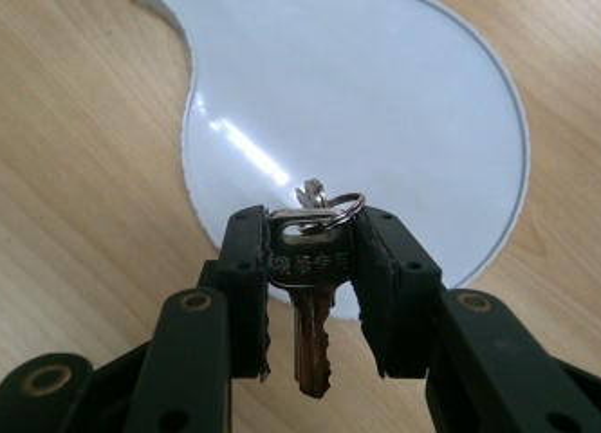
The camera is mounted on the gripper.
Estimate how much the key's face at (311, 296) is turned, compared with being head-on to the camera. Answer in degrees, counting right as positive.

5

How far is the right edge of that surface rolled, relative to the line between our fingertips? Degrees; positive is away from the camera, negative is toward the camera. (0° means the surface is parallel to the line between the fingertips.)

0

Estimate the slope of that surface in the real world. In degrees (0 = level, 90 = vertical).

8 deg

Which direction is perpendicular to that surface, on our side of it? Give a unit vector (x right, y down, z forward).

(0.06, 0.01, -1.00)

